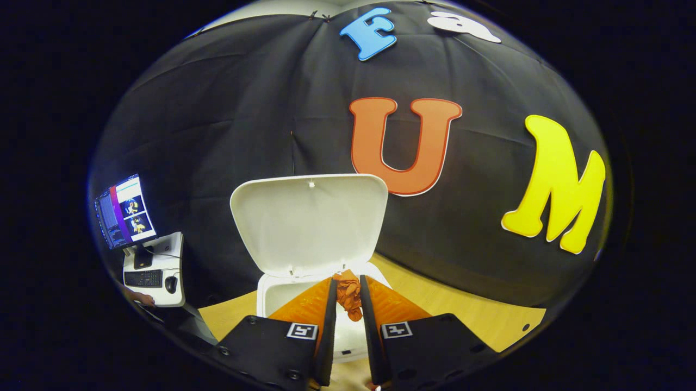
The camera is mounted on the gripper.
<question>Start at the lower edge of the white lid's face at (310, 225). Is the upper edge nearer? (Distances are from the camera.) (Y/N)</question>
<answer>Y</answer>
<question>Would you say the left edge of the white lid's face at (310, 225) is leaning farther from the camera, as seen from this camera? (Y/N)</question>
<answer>N</answer>
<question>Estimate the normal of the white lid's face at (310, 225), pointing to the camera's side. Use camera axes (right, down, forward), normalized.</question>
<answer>x=0.30, y=0.49, z=-0.82</answer>
